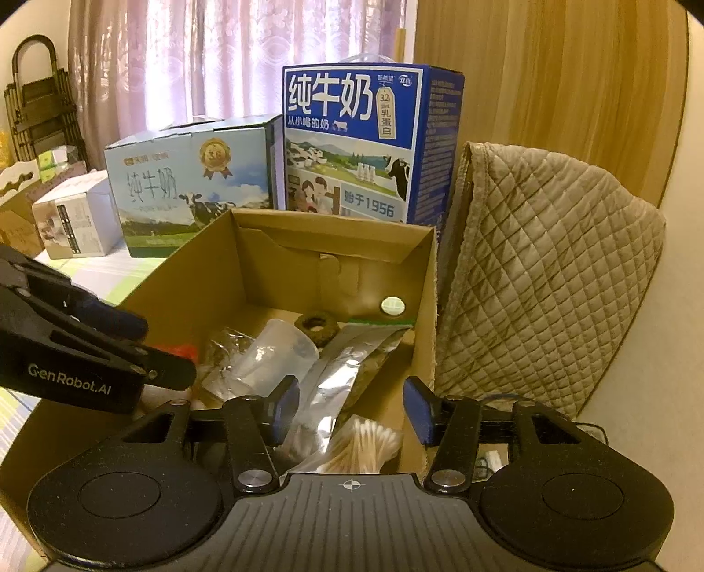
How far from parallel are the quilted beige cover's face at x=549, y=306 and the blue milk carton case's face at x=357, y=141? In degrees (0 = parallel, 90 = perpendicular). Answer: 36 degrees
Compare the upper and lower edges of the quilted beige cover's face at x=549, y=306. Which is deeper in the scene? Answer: the lower edge
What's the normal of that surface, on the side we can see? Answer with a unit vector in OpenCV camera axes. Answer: (-0.10, 0.45, -0.89)
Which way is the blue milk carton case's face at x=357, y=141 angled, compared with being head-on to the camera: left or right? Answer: left
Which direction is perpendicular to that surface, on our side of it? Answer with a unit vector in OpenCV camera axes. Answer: (-0.65, 0.41, -0.63)
